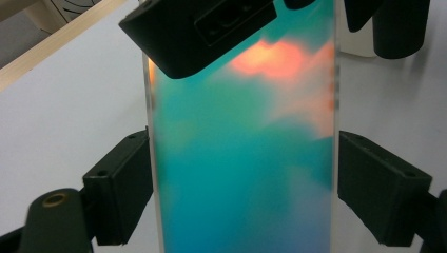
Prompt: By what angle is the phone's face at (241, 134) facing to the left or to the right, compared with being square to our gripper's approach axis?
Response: 1° right

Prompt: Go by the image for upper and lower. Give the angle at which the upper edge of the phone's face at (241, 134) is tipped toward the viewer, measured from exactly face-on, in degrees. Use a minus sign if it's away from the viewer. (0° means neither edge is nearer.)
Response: 10

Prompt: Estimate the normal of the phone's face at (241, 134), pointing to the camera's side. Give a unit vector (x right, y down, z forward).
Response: (0.02, 0.14, -0.99)

